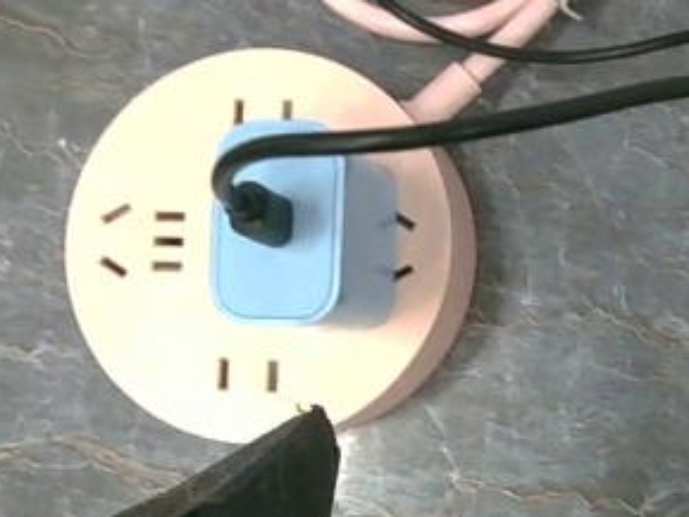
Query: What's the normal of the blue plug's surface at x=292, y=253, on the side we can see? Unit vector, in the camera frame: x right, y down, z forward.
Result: x=-0.27, y=-0.12, z=-0.96
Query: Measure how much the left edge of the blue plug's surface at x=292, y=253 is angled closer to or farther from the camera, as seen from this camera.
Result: Farther by 19 degrees.
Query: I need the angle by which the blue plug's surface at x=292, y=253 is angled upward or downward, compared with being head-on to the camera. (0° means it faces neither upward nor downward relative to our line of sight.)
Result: Up by 8 degrees.
